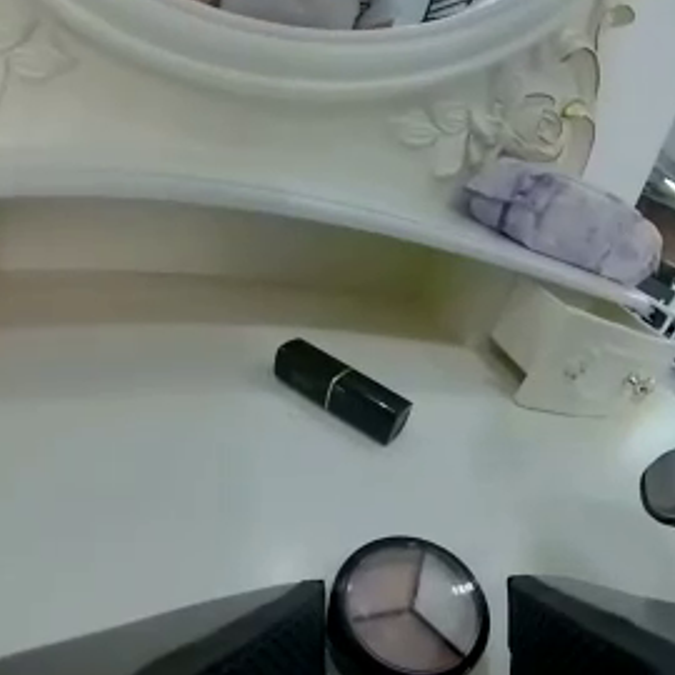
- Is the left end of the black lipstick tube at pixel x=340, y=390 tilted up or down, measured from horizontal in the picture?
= Up
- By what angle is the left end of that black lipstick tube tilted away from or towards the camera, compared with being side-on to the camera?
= 21 deg away
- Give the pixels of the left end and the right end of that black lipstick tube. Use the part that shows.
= x=277, y=351 and x=403, y=428
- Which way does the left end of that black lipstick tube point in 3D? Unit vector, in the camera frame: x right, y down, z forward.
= [-0.79, -0.45, 0.42]
